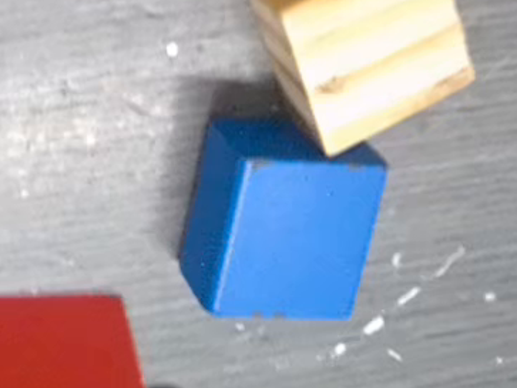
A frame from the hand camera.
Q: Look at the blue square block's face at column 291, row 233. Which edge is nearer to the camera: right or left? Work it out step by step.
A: Normal (right, down, forward): x=0.42, y=0.48, z=-0.77
Result: Left
